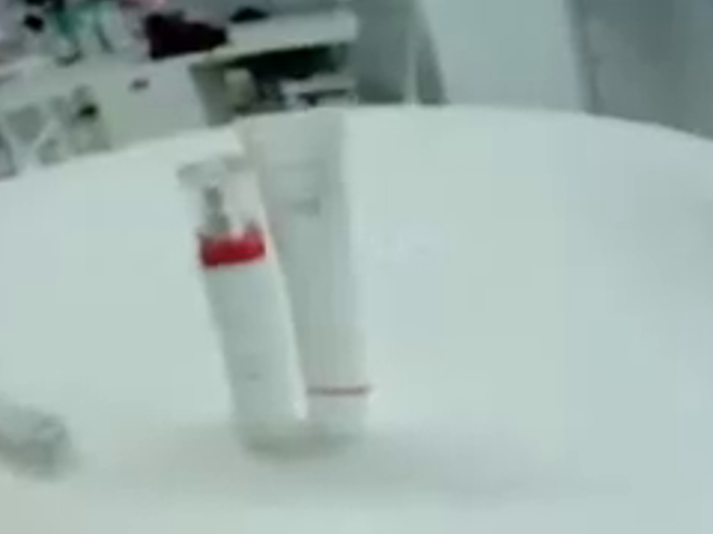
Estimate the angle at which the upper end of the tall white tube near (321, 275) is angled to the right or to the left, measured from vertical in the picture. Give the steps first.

Ends: upper (281, 114); lower (340, 440)
Result: To the left by 10°

